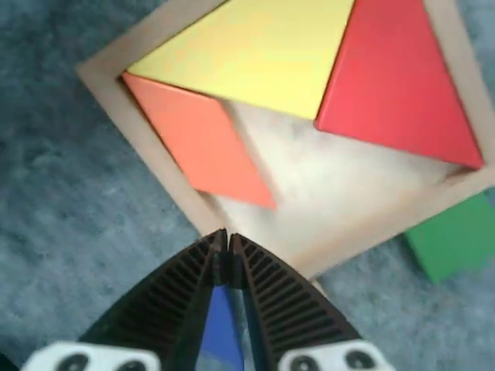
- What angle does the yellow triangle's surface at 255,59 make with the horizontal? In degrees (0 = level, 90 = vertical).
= 1°.
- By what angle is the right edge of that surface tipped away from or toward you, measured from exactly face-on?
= Away from me by 2°.
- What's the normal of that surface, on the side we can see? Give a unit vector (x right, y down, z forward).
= [0.01, 0.36, -0.93]
